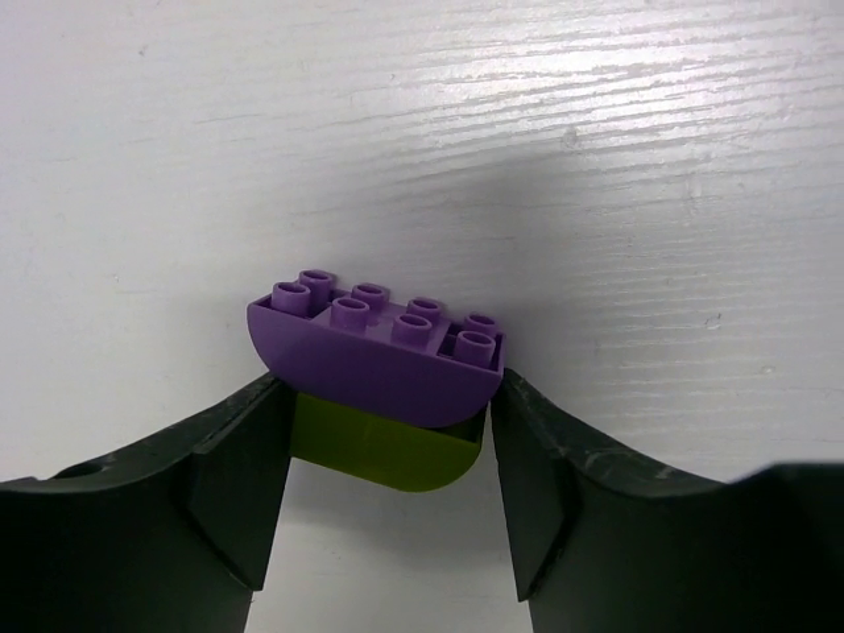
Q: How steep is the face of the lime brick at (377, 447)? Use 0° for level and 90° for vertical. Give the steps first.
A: Normal (right, down, forward): x=-0.14, y=0.34, z=-0.93
Up: x=-0.17, y=0.28, z=-0.95
Result: 4°
